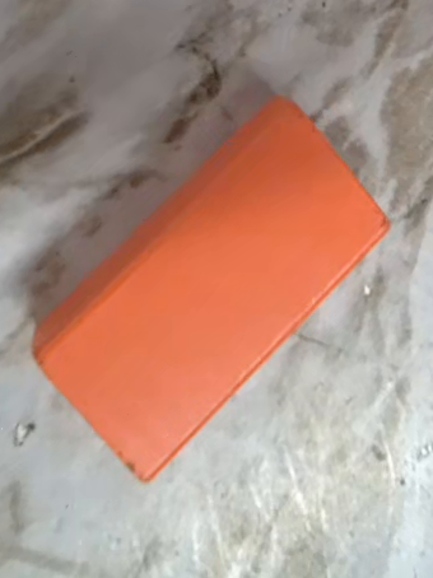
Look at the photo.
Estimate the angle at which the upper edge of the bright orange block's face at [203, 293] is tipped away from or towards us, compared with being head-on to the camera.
towards by 17 degrees
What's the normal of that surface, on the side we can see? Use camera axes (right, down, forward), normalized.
x=0.16, y=0.29, z=-0.94
